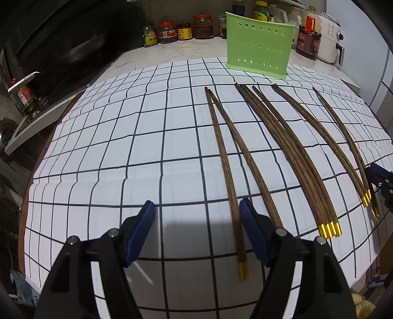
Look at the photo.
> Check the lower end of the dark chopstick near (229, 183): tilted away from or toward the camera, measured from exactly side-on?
toward
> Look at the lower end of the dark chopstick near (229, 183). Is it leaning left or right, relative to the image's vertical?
right
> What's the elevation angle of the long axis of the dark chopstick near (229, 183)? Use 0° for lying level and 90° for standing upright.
0 deg
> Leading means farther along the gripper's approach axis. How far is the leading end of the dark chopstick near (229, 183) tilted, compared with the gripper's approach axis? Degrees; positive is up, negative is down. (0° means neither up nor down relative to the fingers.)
42
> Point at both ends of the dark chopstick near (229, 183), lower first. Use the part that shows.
(244, 279) and (205, 87)
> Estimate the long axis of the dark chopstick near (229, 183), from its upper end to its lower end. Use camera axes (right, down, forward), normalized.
x=0.09, y=0.82, z=-0.57
